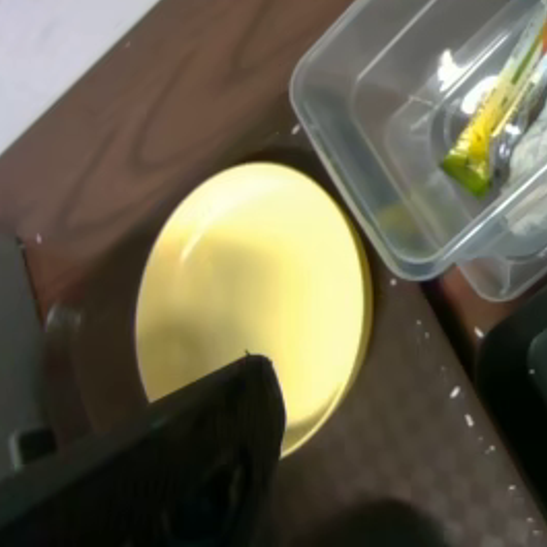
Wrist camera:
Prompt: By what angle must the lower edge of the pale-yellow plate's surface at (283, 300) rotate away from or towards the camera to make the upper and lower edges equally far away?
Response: 0°

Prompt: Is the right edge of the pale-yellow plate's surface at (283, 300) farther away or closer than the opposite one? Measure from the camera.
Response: closer

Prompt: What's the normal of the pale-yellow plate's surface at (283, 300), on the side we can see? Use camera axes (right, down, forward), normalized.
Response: x=-0.72, y=-0.03, z=-0.69

